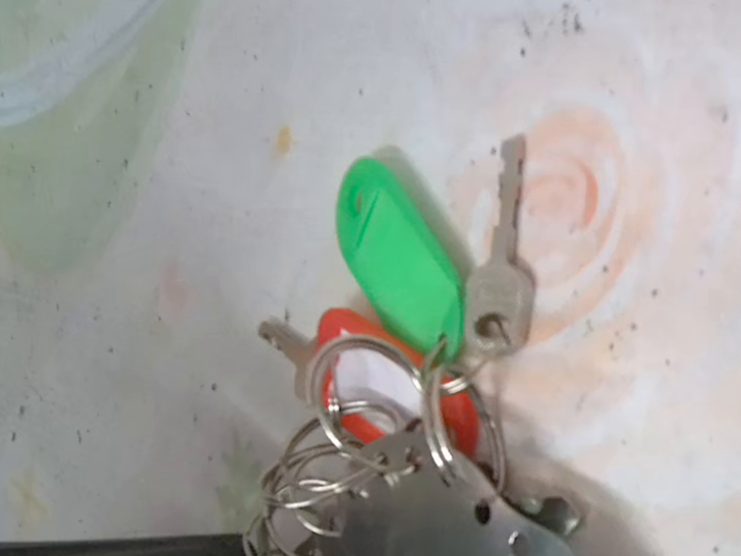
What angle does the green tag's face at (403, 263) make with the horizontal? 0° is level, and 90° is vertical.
2 degrees
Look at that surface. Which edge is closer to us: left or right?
right
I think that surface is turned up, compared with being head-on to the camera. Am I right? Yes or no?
yes
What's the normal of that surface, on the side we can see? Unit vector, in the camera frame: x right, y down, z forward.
[-0.83, -0.16, -0.54]
